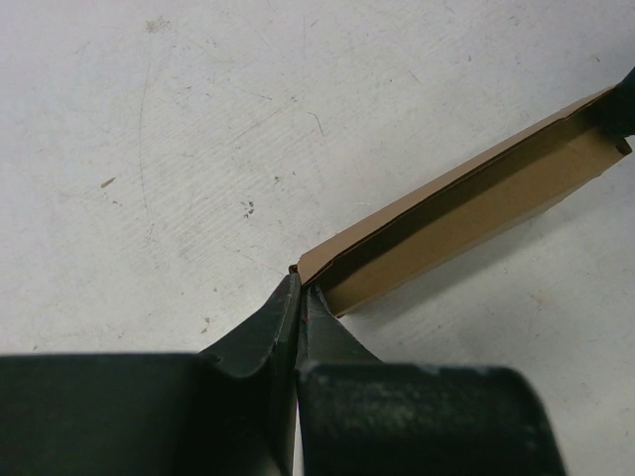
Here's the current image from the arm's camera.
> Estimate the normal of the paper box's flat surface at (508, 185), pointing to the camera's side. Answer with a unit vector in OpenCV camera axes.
(-0.06, 0.03, -1.00)
